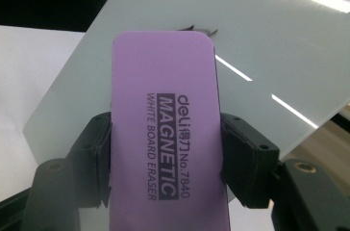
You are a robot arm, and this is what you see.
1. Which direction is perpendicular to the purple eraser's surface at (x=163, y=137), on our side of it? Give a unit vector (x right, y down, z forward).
x=0.13, y=-0.15, z=-0.98
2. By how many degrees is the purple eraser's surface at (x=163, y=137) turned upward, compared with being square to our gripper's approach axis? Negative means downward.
27
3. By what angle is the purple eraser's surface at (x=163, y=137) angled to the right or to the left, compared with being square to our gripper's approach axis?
To the left by 1°
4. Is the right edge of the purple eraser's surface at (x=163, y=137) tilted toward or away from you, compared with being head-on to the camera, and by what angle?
Away from me by 5°
